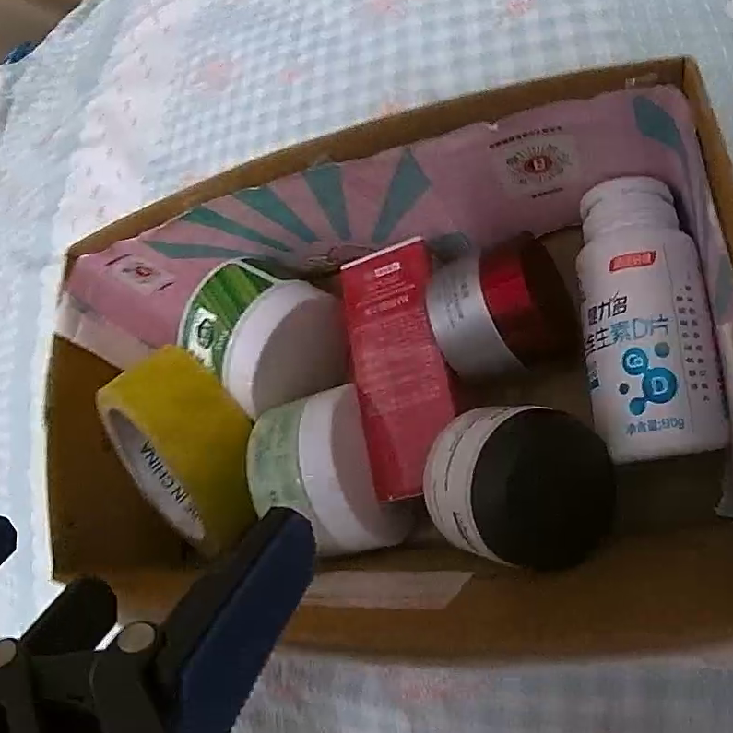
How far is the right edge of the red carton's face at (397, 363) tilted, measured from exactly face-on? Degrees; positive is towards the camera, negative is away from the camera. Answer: 30
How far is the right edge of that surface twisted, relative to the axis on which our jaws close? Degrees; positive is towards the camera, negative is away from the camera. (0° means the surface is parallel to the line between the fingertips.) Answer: 14
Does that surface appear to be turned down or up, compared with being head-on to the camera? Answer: up
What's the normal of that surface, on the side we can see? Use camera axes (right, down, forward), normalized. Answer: (-0.53, -0.20, -0.82)
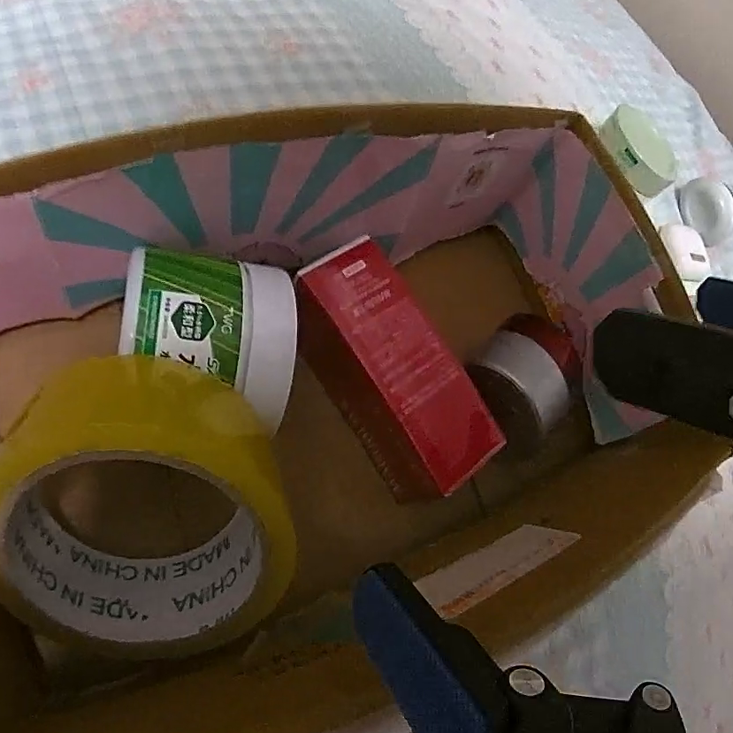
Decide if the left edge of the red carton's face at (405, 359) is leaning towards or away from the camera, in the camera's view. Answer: towards the camera
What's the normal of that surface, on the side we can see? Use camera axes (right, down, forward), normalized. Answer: (0.35, -0.31, -0.88)
